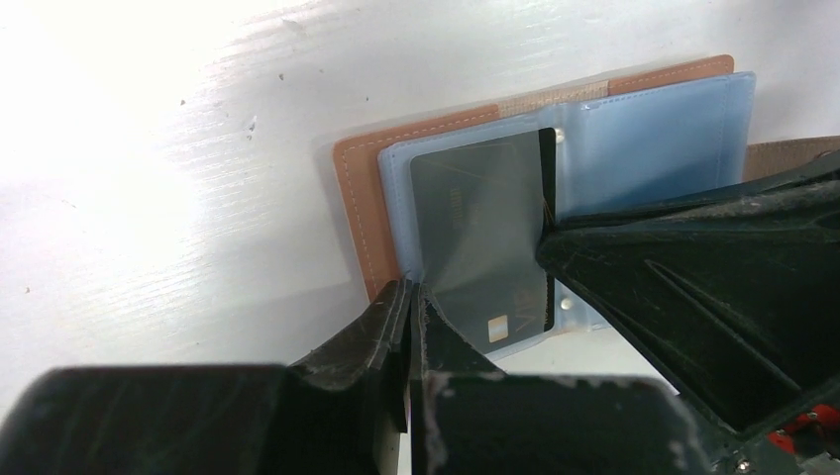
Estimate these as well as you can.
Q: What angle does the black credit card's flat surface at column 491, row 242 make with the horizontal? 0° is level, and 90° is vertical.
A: 2°
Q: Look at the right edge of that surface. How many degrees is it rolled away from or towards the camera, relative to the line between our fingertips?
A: Away by 20°
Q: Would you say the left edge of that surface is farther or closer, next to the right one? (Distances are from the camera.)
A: Closer
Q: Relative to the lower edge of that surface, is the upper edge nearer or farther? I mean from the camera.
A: Nearer
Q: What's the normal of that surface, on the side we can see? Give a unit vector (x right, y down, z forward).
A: [0.31, 0.31, -0.90]
